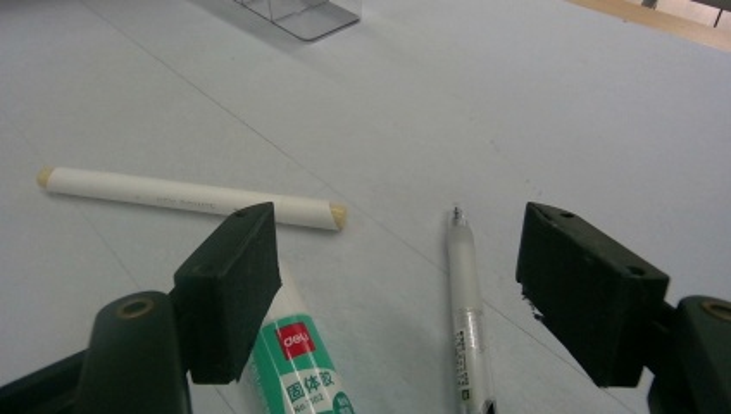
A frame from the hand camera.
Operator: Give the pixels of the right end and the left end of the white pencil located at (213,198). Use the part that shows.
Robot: (346,213) and (36,179)
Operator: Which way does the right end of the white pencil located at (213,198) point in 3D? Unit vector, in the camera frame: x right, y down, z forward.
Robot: x=0.99, y=0.11, z=-0.07
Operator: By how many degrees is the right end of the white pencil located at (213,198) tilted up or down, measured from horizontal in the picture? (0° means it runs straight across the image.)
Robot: down by 6 degrees
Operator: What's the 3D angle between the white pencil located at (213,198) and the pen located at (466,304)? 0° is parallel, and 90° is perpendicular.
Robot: 88 degrees
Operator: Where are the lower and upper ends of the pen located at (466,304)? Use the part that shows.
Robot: (476,413) and (457,207)
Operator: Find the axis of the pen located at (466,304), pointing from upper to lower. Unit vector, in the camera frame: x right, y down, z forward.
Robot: x=-0.09, y=0.75, z=-0.66
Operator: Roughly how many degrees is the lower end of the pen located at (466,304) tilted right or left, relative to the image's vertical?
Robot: right by 5 degrees
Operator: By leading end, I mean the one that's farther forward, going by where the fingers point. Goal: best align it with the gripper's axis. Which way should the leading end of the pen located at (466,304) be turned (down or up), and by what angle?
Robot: turn it down by 32 degrees
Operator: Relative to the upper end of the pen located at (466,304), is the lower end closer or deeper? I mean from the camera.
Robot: closer
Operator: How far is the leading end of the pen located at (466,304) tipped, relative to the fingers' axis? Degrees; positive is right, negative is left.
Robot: 6
